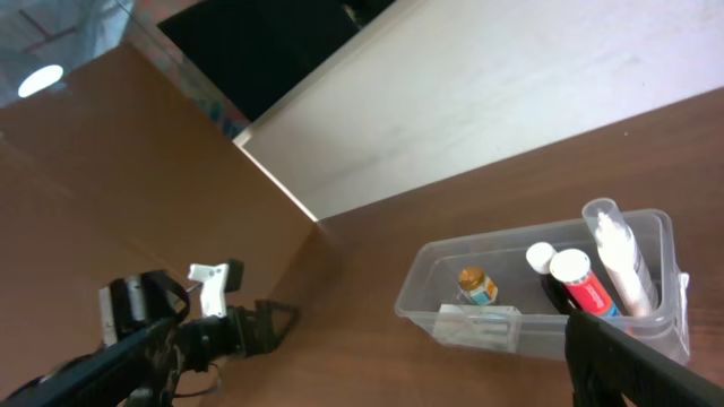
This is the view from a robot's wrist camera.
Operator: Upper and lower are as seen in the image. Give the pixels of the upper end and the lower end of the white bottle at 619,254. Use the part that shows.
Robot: 595,200 and 647,314
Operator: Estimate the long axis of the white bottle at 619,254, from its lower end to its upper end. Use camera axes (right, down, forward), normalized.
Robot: x=-0.50, y=-0.84, z=-0.18
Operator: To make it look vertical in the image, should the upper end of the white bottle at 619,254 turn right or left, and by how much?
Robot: Turn it right by 24 degrees
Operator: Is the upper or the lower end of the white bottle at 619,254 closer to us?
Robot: Upper
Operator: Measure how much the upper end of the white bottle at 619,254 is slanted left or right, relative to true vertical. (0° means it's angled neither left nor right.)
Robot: Right by 5 degrees
